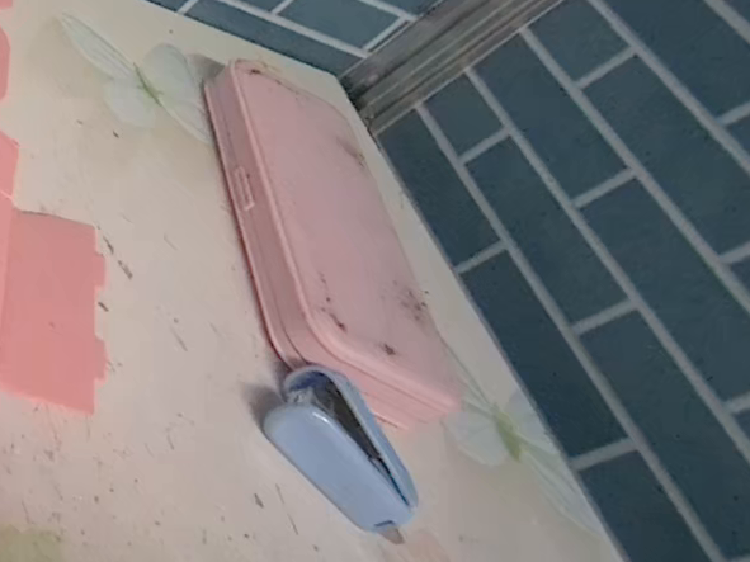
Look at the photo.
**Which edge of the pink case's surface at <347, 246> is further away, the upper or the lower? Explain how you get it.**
Normal (right, down, forward): (0.71, -0.54, -0.44)
Result: The upper edge

